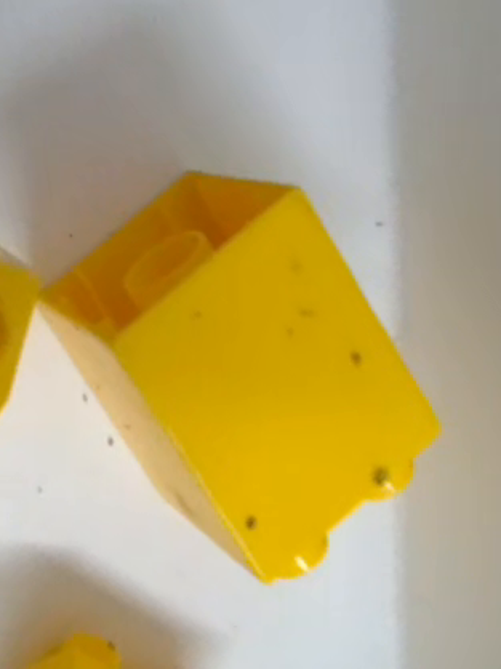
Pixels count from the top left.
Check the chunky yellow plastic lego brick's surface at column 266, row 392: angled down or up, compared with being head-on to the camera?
Down
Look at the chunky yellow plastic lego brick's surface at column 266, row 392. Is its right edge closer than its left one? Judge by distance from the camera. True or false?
False
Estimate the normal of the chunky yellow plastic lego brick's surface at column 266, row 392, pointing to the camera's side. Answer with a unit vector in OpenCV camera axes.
x=0.45, y=0.20, z=-0.87
